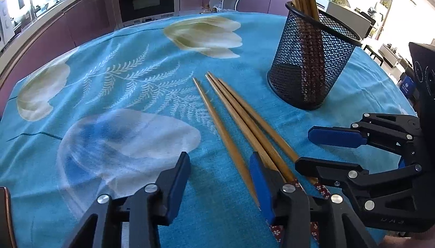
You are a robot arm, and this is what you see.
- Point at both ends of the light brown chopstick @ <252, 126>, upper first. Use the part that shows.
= <208, 71> and <293, 181>
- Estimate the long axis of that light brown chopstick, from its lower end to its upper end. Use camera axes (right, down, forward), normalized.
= (-0.48, -0.73, 0.48)
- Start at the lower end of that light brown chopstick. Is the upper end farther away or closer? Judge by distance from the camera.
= farther away
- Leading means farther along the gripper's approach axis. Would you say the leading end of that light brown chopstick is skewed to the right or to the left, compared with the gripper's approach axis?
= left
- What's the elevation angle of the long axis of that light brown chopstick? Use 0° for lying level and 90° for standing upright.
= 2°
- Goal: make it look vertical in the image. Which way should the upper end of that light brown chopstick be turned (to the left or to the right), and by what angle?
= turn it 38° right
